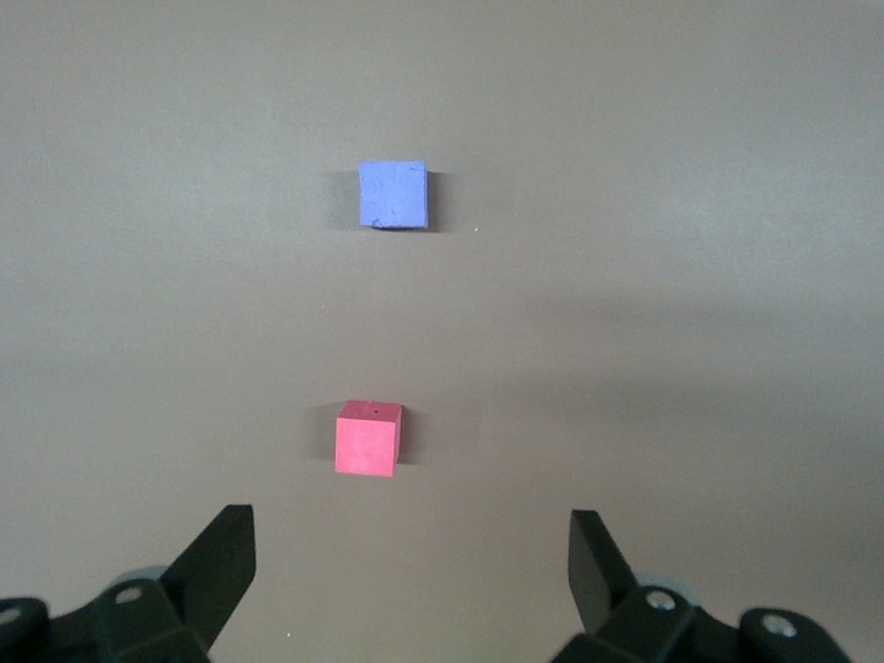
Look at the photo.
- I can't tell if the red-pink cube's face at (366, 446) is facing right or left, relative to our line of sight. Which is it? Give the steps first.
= Normal (right, down, forward): (-0.10, 0.16, -0.98)
Result: left
